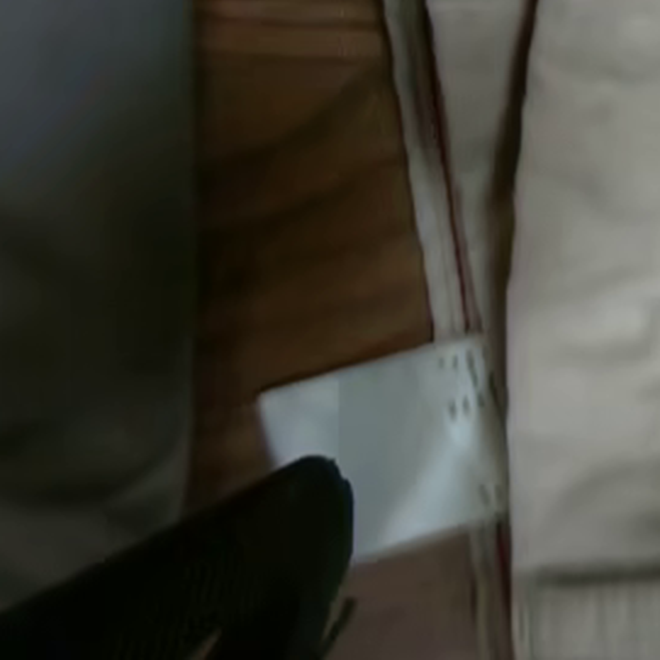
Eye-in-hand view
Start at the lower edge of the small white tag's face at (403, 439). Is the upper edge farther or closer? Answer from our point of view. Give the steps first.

Normal (right, down, forward): x=-0.19, y=0.18, z=-0.97
Result: closer

